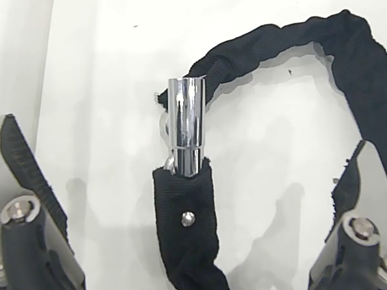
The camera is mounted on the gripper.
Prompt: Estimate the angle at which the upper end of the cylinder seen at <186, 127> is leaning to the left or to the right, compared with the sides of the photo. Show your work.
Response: Ends: upper <186, 77>; lower <186, 176>
Result: 1 deg to the left.

